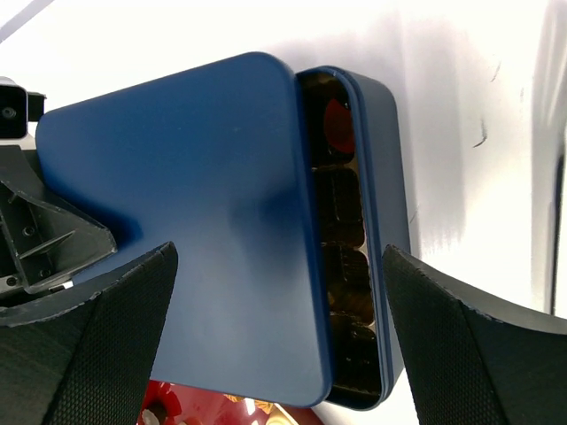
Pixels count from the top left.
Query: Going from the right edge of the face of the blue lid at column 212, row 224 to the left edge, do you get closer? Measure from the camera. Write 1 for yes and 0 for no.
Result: 0
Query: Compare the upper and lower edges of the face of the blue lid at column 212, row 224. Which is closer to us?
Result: Upper
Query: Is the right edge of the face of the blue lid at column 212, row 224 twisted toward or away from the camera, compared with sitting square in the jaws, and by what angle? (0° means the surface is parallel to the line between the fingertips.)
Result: Toward by 24 degrees
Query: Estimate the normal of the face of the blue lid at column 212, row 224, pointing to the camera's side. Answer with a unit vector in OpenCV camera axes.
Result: x=-0.41, y=0.19, z=-0.89
